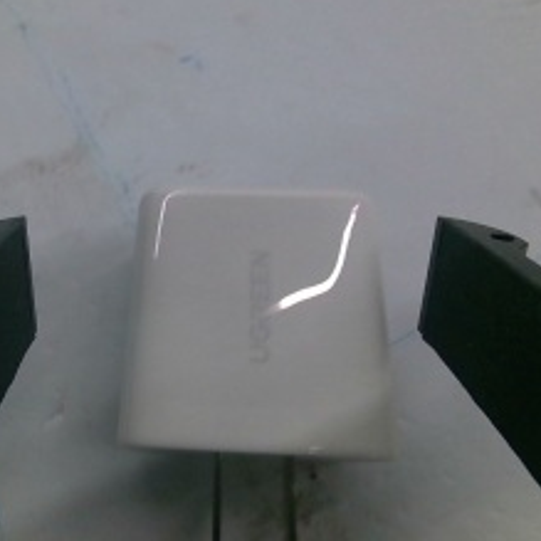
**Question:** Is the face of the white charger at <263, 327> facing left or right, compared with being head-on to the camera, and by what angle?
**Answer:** Right by 8 degrees

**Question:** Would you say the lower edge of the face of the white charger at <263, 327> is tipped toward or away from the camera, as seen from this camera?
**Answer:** Toward

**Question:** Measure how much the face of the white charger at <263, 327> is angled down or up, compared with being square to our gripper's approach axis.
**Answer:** Up by 42 degrees

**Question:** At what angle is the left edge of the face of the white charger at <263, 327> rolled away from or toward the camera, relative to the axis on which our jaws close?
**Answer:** Away by 1 degree

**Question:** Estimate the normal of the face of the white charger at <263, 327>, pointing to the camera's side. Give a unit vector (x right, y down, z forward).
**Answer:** x=0.14, y=-0.36, z=-0.92

